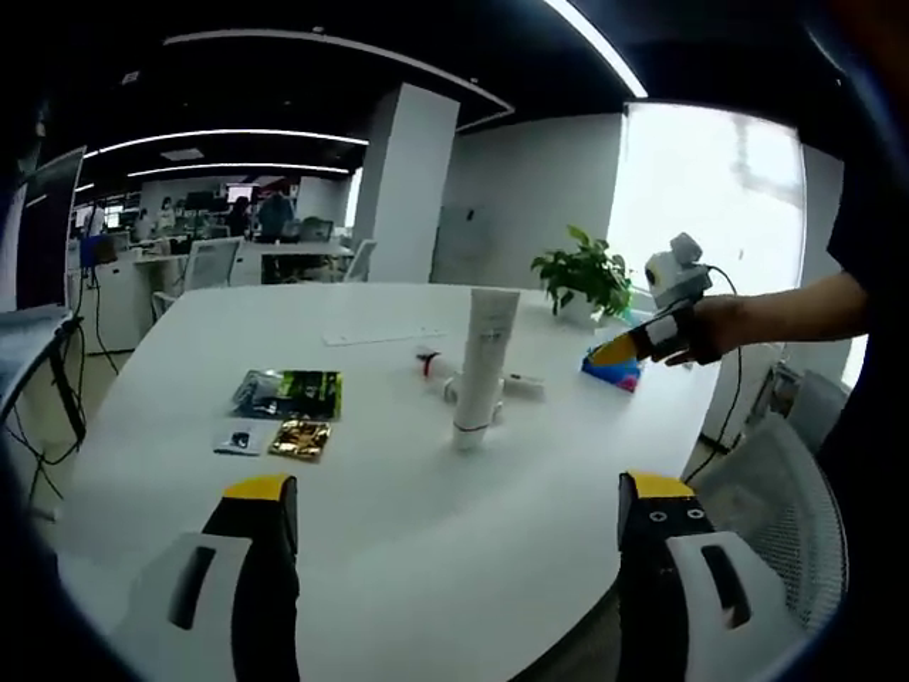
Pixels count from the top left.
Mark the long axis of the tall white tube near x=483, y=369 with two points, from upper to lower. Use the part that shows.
x=499, y=288 and x=465, y=450
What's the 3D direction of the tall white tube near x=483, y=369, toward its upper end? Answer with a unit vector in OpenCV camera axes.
[0.15, -0.93, -0.32]
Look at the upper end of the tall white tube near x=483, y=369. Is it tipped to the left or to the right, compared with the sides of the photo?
Right
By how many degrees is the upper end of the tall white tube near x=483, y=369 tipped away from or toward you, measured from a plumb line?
1° away
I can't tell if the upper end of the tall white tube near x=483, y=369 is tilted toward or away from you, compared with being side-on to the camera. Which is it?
Toward
